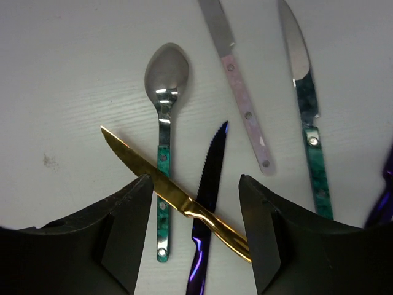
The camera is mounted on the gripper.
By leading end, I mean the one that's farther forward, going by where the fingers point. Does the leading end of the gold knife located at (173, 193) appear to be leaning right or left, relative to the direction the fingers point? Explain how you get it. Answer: Ends: left (97, 130); right (253, 257)
Axis, right to left (right, down, forward): (-0.78, -0.63, 0.03)
Fingers: (0.00, -0.76, 0.65)
Result: left
